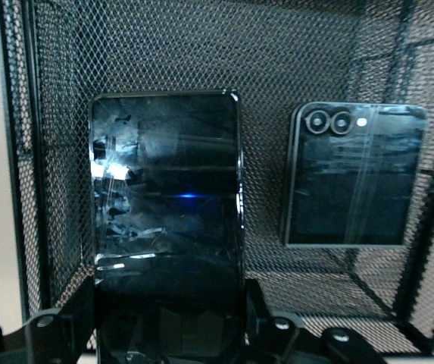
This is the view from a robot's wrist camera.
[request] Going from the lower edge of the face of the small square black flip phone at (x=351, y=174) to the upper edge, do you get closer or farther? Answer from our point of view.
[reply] closer
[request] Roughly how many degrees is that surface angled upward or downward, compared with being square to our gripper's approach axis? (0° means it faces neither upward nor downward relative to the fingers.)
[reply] 6 degrees downward
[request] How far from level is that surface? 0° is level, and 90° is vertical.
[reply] 2 degrees
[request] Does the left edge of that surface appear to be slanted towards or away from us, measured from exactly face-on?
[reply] towards us
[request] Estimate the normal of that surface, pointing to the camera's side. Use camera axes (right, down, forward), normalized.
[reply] x=0.09, y=0.22, z=-0.97
